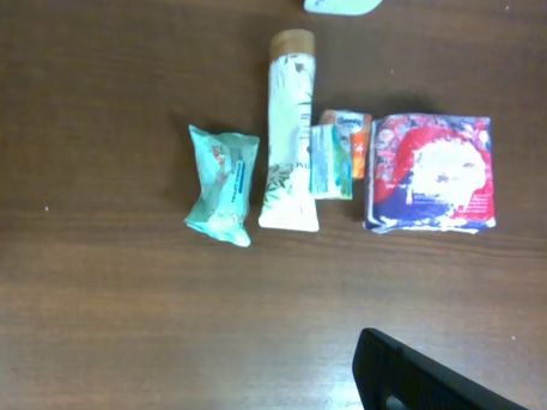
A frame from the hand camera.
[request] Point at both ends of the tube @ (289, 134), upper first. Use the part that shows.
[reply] (292, 29) and (286, 230)
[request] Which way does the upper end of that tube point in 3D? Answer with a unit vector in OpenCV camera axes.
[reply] (0.03, -1.00, 0.08)
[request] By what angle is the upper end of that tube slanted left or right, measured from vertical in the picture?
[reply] right by 2 degrees
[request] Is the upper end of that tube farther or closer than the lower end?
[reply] farther
